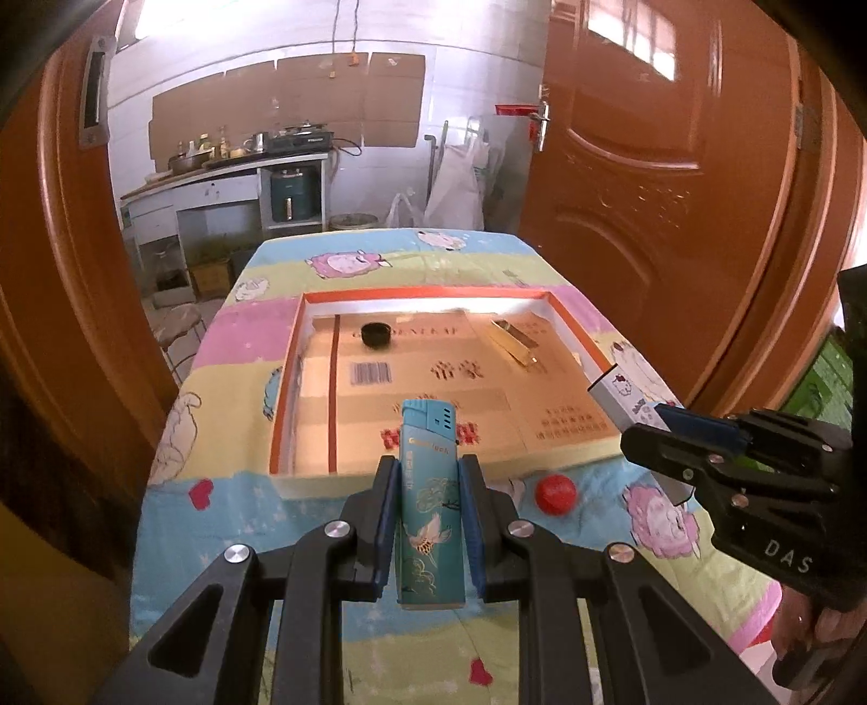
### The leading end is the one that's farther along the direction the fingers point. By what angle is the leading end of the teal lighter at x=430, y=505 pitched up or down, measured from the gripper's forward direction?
40° up

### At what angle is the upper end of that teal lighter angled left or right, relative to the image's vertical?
2° left

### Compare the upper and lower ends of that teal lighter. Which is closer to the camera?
The lower end

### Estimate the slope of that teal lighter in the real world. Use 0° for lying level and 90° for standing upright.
11°

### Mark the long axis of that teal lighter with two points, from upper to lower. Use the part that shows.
x=426, y=399 and x=433, y=609

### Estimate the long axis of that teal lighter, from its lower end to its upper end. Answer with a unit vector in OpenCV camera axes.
[-0.04, -0.78, 0.63]

